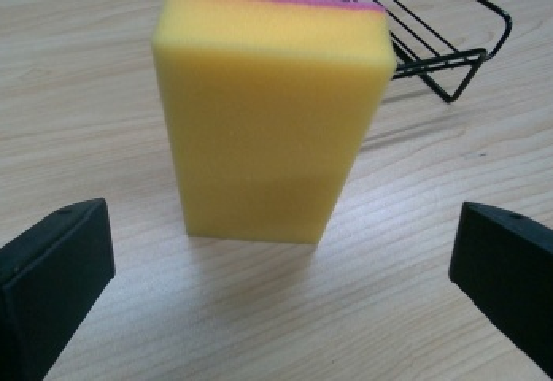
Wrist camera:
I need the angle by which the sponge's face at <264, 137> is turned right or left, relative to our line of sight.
Left by 1°.
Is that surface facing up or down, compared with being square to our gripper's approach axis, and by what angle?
Down by 36°.
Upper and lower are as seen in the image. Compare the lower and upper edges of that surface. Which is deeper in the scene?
The lower edge.
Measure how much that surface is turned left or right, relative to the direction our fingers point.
Left by 3°.
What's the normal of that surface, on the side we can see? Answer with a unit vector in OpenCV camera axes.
[0.00, 0.80, -0.60]
